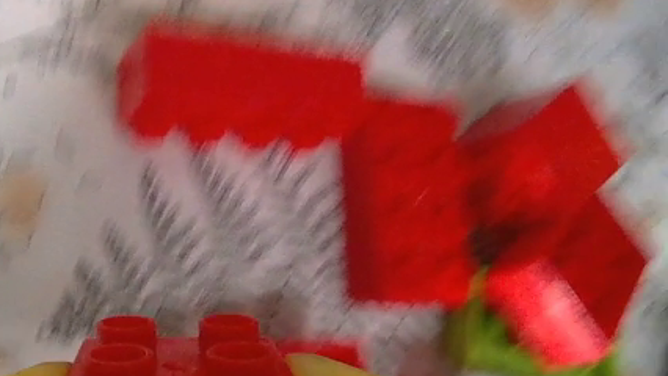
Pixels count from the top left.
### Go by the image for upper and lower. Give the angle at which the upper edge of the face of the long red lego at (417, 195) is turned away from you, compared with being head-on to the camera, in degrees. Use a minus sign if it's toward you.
10

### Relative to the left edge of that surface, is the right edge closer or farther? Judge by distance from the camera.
farther

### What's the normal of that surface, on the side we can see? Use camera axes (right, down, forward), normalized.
x=0.48, y=-0.15, z=-0.87

